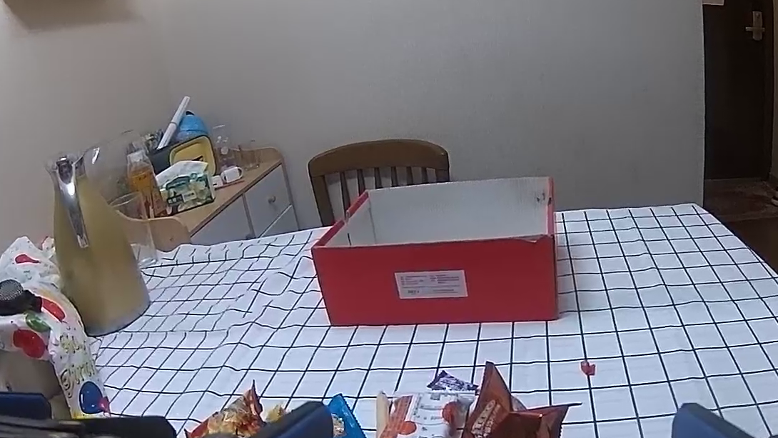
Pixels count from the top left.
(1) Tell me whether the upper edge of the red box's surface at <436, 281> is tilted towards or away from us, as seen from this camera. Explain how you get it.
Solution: Normal (right, down, forward): x=-0.27, y=0.43, z=-0.86
Result: Towards us
